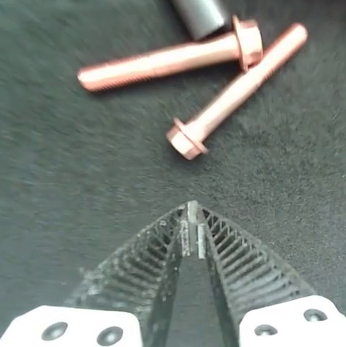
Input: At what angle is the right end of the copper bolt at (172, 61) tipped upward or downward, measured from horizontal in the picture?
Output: 13° upward
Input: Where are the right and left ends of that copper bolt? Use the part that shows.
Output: (261, 40) and (79, 82)
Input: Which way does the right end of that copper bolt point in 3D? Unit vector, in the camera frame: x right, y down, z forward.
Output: [0.96, -0.22, -0.18]
